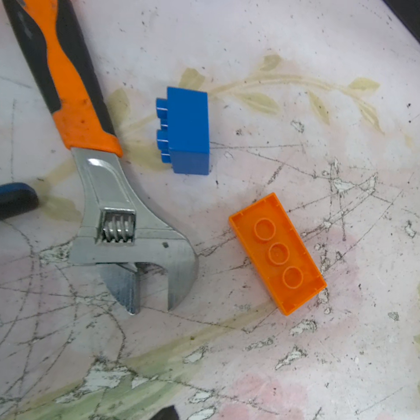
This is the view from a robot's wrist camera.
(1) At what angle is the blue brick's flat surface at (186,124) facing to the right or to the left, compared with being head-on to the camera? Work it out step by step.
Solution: Normal (right, down, forward): x=0.00, y=-0.26, z=-0.97
Result: 2° to the left
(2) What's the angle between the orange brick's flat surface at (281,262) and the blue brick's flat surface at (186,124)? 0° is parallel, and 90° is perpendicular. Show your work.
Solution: Normal (right, down, forward): x=0.01, y=-0.33, z=-0.95
Other normal: x=0.00, y=-0.26, z=-0.97
Result: 4°
